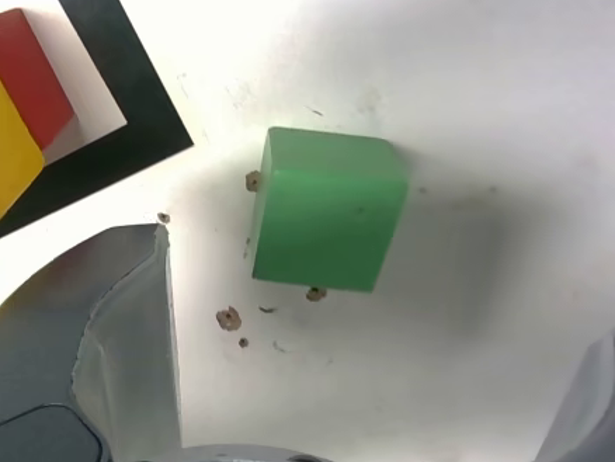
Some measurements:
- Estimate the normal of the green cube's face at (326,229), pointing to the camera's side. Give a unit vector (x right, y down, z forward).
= [0.07, 0.46, -0.89]
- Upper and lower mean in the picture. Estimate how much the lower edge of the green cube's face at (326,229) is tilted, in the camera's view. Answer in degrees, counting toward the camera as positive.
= -27
